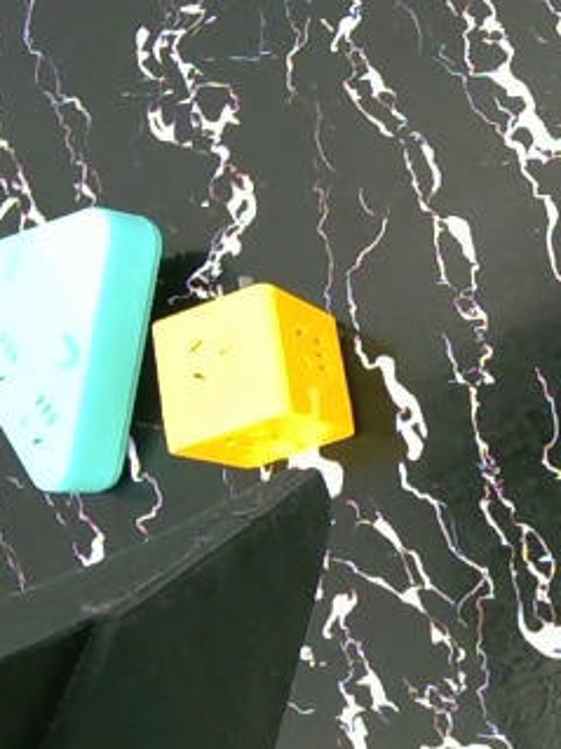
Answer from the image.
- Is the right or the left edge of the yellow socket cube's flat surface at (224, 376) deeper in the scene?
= The left edge.
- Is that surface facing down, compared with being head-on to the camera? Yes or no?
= No.
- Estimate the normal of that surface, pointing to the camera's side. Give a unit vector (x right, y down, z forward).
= (-0.54, -0.21, -0.81)
